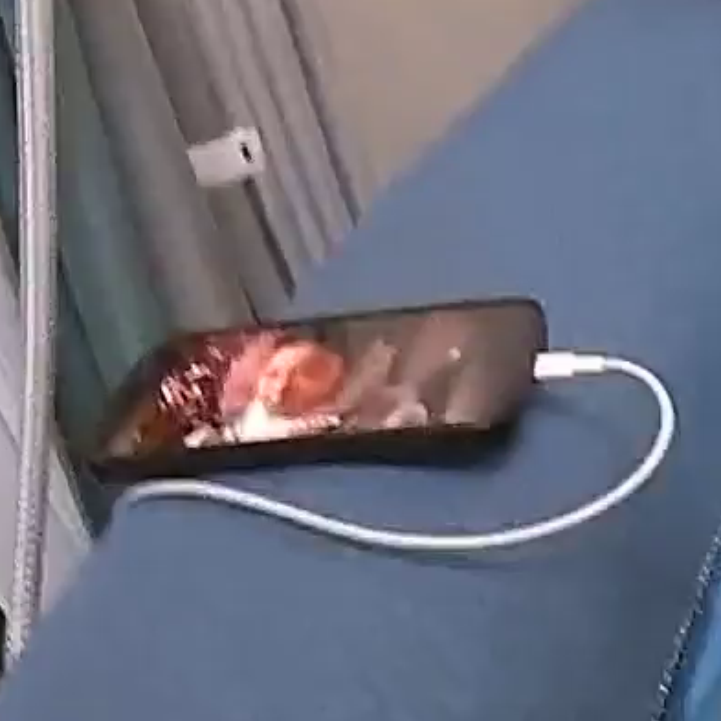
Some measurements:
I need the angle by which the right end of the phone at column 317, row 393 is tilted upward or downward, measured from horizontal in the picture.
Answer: 7° up
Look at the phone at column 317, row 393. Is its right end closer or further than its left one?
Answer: closer
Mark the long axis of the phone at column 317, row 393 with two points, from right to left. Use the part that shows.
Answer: column 549, row 367 and column 88, row 425
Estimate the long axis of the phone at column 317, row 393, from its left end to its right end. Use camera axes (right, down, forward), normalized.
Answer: x=0.94, y=-0.09, z=-0.33
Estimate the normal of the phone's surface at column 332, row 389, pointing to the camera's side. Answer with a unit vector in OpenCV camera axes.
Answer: x=-0.27, y=-0.82, z=-0.51
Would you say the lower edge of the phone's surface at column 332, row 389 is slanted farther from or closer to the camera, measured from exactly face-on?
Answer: closer
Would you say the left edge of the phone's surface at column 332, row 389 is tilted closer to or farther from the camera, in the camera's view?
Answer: farther
